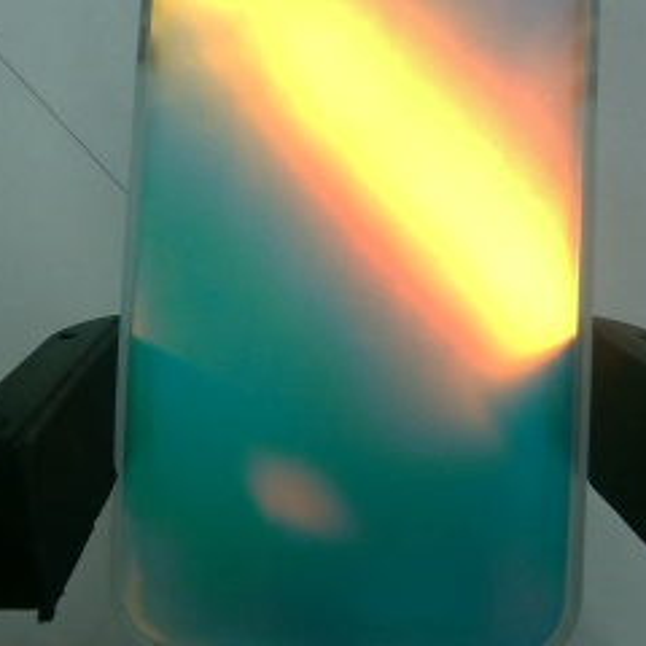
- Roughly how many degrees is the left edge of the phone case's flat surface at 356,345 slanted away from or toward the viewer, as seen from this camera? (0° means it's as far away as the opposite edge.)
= 5° toward
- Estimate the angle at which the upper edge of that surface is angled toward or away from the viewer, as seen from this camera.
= 0°
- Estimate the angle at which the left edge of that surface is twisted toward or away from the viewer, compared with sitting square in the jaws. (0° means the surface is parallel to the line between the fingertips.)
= 2° away
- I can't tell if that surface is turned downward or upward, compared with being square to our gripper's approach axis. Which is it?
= up
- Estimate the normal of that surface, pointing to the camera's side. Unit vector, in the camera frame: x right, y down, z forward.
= [0.03, -0.04, -1.00]
